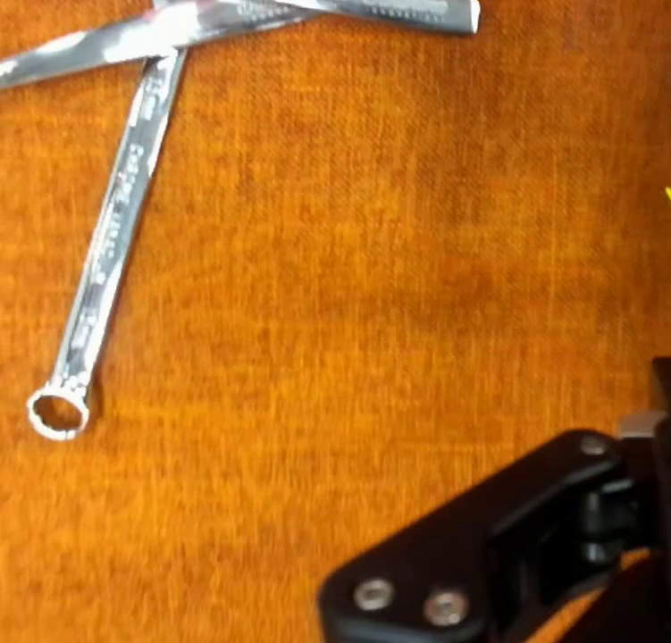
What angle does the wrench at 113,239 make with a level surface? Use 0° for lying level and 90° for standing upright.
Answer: 1 degree
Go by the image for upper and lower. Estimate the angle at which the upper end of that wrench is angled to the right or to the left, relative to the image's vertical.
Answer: To the right by 17 degrees
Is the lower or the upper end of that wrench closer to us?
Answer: The upper end
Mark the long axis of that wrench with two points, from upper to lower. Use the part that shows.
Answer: 172,45 and 52,440
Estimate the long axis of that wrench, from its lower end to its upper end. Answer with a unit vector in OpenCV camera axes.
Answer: [0.30, -0.94, -0.18]
